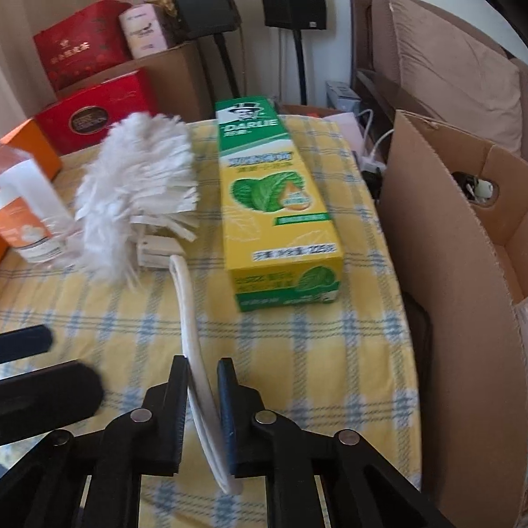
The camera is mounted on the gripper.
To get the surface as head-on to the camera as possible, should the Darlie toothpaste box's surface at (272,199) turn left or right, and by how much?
turn it right by 5 degrees
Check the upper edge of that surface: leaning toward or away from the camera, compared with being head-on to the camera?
away
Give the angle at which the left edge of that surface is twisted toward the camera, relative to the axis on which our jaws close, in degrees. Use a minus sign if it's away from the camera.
-14
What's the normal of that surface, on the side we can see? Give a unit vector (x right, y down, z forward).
(-0.06, -0.60, -0.79)
